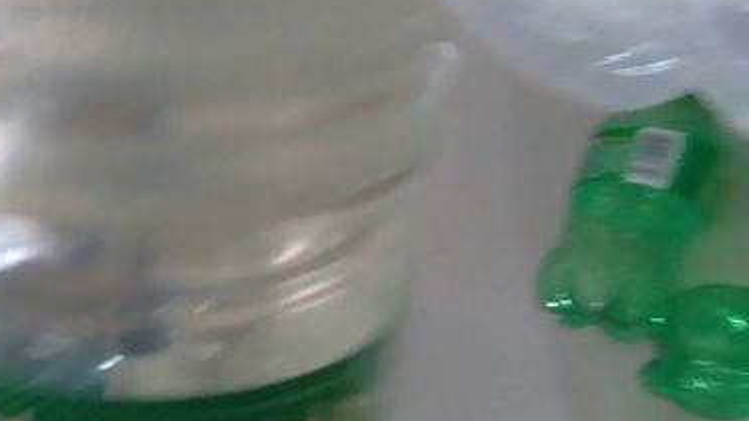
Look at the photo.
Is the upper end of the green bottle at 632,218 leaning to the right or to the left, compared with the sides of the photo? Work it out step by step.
Ends: upper 684,97; lower 585,331
Result: Right.
